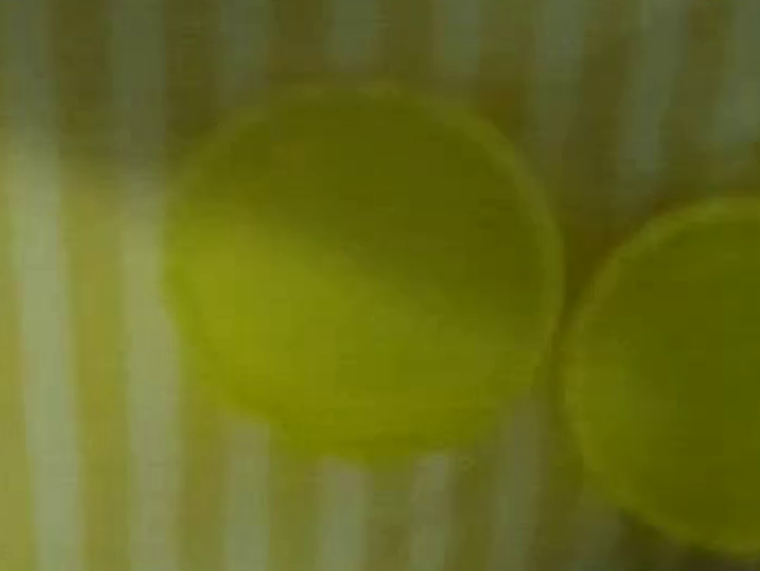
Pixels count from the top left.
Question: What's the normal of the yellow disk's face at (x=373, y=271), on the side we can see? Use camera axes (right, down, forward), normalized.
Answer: [-0.06, 0.24, -0.97]

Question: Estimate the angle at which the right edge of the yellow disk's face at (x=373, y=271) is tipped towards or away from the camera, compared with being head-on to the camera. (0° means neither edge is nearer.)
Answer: Towards by 4 degrees

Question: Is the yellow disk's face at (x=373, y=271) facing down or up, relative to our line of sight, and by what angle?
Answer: Down by 13 degrees

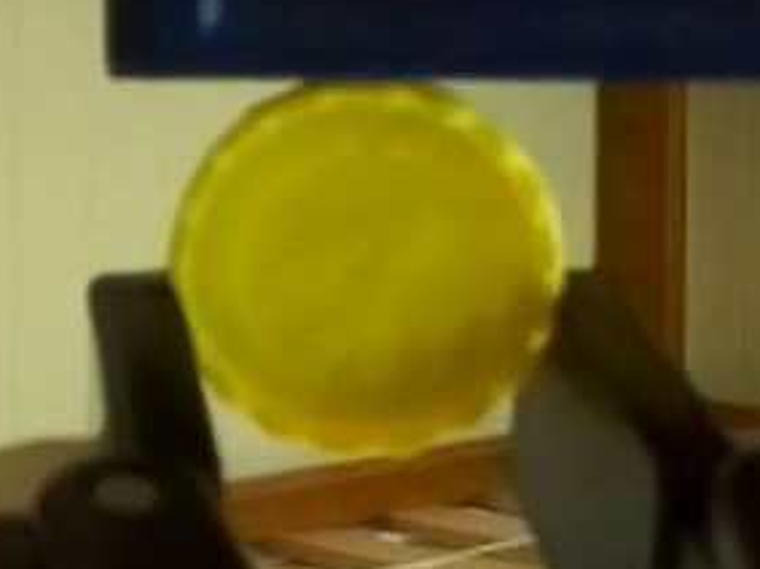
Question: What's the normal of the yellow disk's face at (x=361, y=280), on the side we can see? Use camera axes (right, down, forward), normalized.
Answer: [0.11, 0.12, -0.99]

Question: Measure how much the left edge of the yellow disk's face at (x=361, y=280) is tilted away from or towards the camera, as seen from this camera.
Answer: Towards by 6 degrees

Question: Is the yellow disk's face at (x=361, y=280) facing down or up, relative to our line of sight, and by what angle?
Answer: Down by 7 degrees

